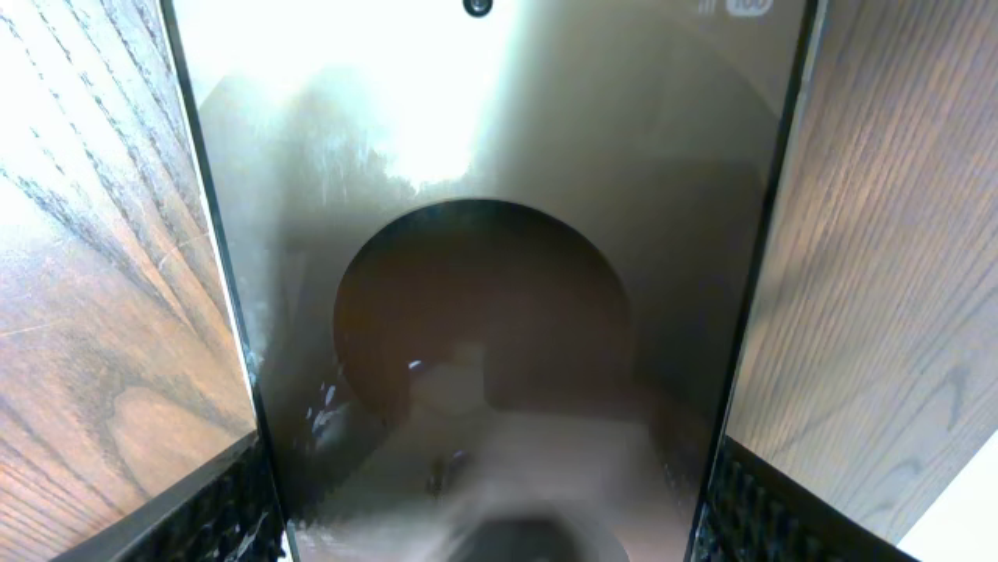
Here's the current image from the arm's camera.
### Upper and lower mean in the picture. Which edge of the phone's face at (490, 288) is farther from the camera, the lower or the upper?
The lower edge

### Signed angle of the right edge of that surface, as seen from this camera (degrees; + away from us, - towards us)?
-4

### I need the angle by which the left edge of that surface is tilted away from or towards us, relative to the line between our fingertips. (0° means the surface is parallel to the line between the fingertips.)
2 degrees away from us

